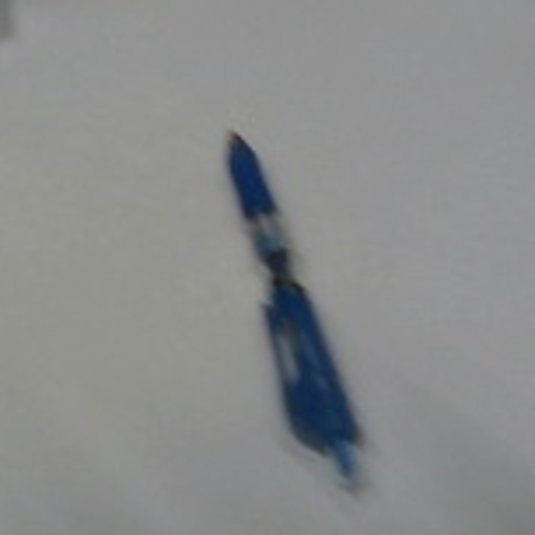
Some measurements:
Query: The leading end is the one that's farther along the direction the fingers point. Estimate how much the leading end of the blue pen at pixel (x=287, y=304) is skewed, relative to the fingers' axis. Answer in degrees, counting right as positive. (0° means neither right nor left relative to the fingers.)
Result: -5
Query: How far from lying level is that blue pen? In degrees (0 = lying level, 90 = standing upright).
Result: 0 degrees
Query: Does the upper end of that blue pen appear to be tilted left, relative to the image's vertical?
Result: Yes
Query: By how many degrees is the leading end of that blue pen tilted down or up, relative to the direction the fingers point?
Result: Up by 20 degrees
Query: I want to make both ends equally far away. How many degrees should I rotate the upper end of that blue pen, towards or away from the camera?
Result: Turn it towards the camera by 47 degrees
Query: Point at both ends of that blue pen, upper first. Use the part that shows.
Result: (x=235, y=133) and (x=343, y=486)
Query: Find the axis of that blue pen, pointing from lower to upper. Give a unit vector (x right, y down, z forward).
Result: [-0.19, -0.66, 0.73]
